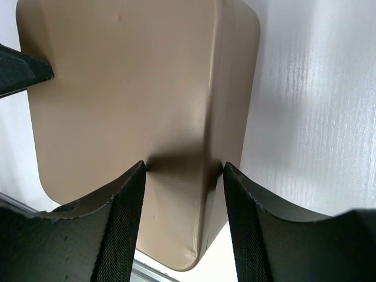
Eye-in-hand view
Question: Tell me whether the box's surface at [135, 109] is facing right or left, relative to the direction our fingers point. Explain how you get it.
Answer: Normal (right, down, forward): [-0.49, 0.23, -0.84]
Fingers: [0.01, -0.77, 0.64]
Result: left

